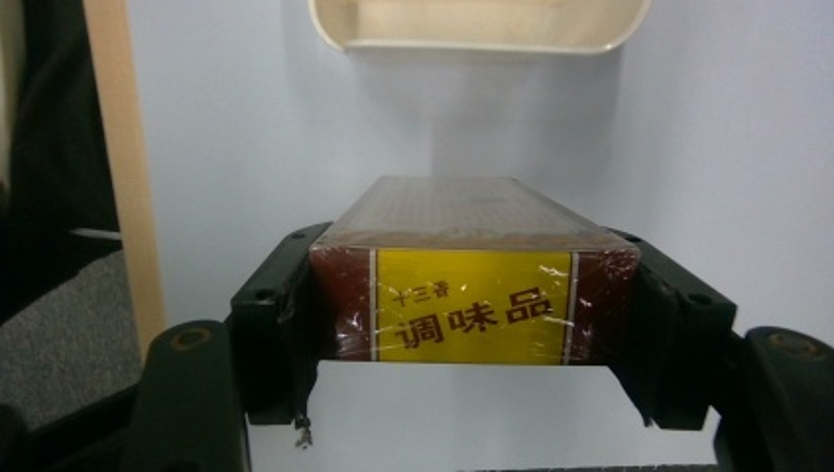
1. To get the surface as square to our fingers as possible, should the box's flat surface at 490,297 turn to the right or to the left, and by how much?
turn it 1 deg right
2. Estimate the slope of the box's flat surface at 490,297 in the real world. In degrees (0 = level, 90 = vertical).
2 deg
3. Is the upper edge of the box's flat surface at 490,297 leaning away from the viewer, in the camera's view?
no
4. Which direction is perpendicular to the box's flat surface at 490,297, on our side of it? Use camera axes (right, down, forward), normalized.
(0.00, 0.26, -0.97)
